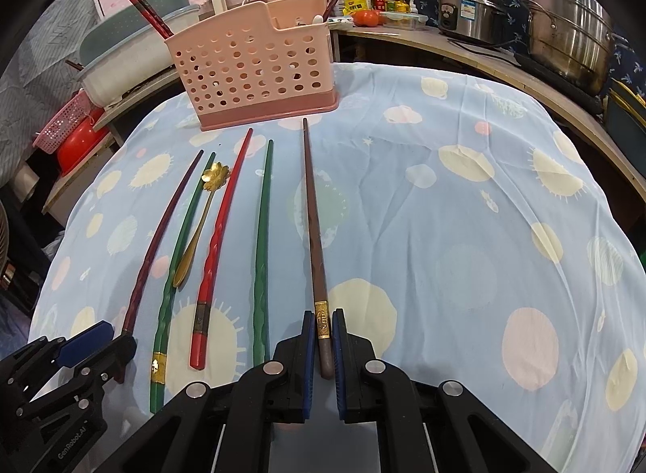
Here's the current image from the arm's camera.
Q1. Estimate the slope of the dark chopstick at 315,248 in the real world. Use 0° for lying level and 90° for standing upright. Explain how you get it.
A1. Ends: lower 328,379; upper 305,118
Axis, upper to lower (right, down, forward): (0.09, 0.79, -0.61)
Up: (-0.13, -0.58, -0.80)
Result: 1°

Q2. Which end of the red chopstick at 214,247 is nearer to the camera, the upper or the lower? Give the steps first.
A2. Ends: upper 251,128; lower 196,369
Axis, lower to upper (right, down, forward): (-0.04, -0.80, 0.60)
Result: lower

